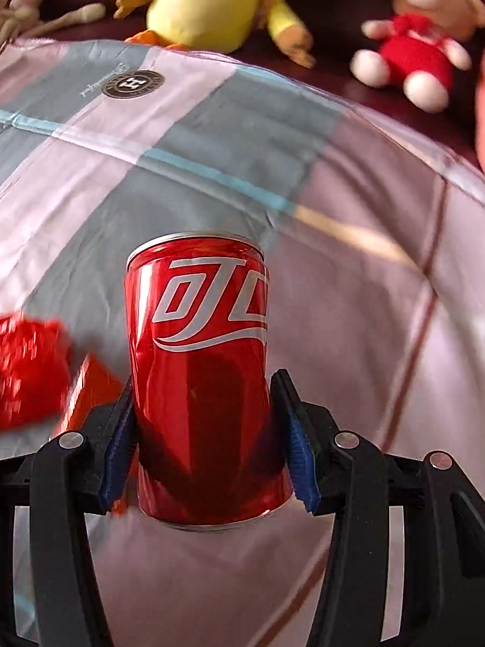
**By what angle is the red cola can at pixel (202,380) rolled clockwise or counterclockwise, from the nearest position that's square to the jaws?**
6° CCW

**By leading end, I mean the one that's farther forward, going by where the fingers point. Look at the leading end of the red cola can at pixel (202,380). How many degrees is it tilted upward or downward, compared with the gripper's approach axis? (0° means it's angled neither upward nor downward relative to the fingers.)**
62° up

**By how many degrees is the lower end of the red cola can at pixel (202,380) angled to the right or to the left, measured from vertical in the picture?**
5° right

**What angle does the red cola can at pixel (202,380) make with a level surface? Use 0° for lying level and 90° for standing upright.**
9°

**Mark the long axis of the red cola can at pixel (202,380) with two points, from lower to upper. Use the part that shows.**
(216,526) and (191,232)

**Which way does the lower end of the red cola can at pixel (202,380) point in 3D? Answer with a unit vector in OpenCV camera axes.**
x=0.10, y=0.98, z=-0.15

